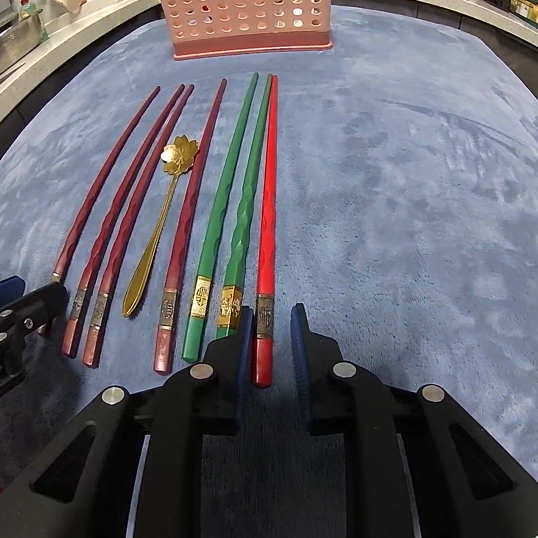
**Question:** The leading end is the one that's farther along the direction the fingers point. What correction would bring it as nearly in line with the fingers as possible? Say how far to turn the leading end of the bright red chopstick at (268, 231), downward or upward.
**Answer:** Turn it down by 44 degrees.

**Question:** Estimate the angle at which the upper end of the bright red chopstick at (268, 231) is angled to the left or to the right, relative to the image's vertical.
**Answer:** Right by 2 degrees.

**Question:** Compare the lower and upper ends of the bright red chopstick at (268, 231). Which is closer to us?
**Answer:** Lower.

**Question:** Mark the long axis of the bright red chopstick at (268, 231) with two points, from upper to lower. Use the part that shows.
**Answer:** (274, 75) and (263, 387)

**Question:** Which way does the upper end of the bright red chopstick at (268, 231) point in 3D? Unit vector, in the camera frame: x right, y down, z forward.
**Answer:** [0.03, -0.90, 0.44]

